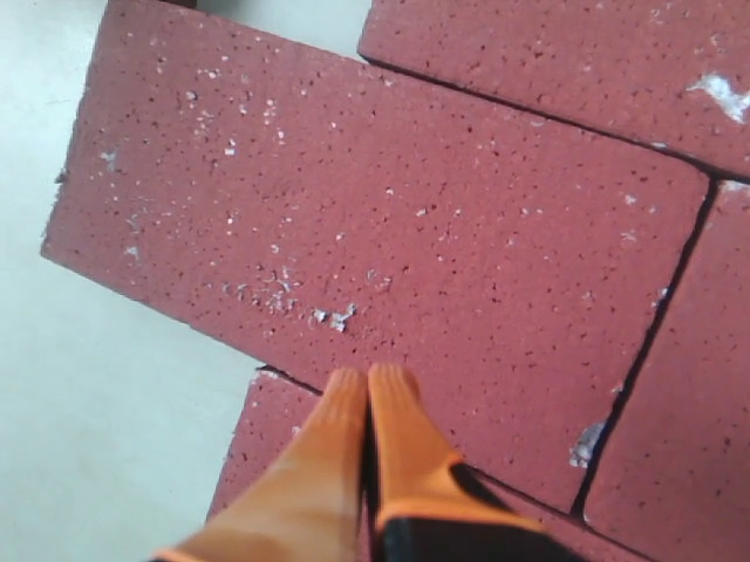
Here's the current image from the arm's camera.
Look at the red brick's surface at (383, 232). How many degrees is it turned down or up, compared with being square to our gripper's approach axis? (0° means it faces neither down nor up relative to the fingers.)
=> Up by 18 degrees.
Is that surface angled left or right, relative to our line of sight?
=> Left.
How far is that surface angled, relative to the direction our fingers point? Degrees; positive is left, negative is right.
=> 20
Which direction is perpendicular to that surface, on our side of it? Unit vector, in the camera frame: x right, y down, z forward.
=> [-0.31, 0.08, -0.95]
